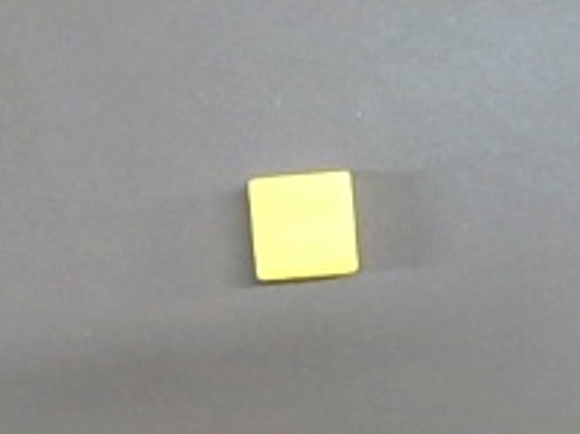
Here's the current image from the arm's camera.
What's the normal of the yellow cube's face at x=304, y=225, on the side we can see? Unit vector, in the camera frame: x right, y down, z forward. (-0.12, -0.04, -0.99)
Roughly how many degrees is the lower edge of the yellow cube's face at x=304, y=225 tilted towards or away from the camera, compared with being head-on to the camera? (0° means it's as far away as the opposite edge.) 2° towards the camera.
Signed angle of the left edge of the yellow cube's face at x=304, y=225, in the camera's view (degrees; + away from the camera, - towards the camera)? 6
